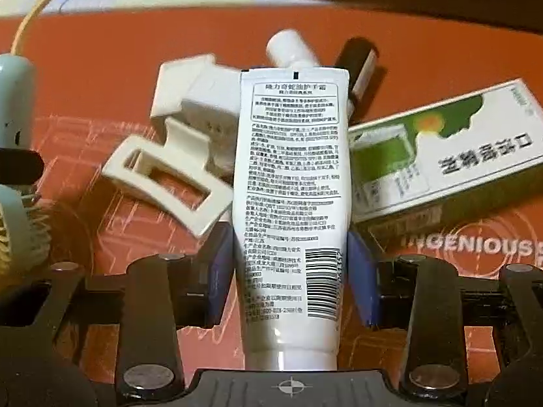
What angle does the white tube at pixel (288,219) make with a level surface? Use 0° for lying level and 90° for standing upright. 9 degrees.
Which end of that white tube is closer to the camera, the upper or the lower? The lower end.
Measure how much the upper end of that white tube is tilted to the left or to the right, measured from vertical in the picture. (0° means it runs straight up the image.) 0 degrees.
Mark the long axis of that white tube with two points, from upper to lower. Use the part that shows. (288,66) and (288,371)
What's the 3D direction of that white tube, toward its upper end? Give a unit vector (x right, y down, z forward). [0.02, -0.93, 0.37]
